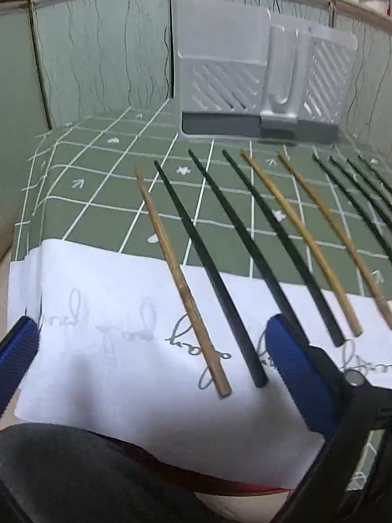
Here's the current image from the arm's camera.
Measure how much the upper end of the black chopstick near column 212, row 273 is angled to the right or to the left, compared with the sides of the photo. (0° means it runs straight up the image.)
Left by 26 deg.

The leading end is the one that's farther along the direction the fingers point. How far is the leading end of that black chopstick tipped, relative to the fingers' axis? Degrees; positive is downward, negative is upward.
-30

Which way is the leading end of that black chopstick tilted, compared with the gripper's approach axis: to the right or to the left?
Left.

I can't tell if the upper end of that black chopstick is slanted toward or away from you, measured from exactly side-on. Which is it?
Away.

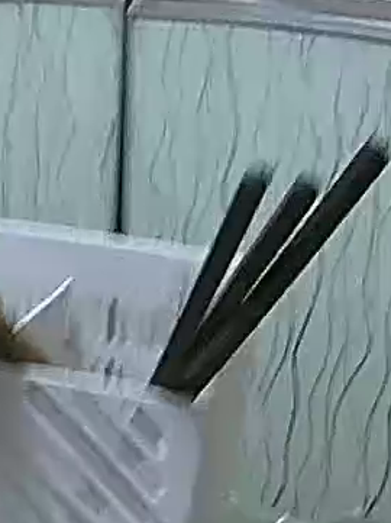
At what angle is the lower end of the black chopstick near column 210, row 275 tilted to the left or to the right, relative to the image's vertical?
Left by 25 deg.

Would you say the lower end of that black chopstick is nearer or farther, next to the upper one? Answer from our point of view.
Farther.

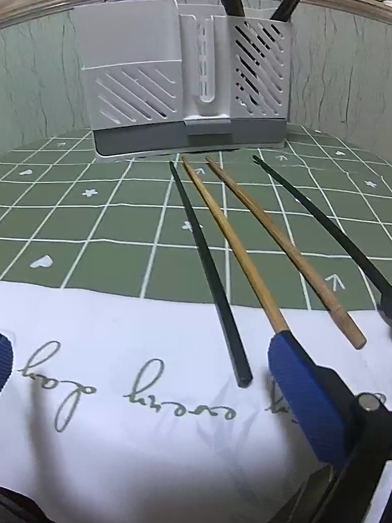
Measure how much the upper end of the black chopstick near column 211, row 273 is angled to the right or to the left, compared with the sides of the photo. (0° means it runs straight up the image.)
Left by 19 deg.

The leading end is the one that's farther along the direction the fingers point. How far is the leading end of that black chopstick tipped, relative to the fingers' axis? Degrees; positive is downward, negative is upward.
-23

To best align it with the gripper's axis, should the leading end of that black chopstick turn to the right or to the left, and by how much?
Turn it right by 3 deg.

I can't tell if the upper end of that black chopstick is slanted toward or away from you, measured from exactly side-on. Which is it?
Away.

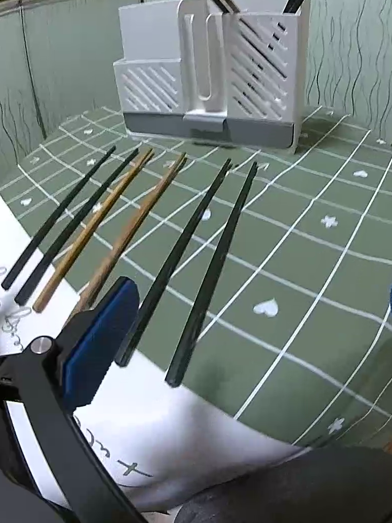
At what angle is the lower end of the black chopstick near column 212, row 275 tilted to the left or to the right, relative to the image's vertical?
Left by 20 deg.

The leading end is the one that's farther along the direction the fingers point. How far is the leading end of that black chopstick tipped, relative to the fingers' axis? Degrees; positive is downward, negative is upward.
-21

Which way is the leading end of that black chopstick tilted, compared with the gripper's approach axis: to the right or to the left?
Right.

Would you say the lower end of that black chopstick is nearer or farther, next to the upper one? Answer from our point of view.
Nearer.

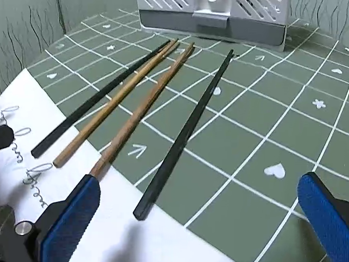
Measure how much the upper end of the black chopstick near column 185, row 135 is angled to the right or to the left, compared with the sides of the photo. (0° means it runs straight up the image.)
Right by 29 deg.

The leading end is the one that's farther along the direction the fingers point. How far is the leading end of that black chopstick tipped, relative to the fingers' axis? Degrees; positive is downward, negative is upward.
-25

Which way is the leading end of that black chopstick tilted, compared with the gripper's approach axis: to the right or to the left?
Right.

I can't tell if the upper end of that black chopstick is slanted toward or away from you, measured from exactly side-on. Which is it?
Away.

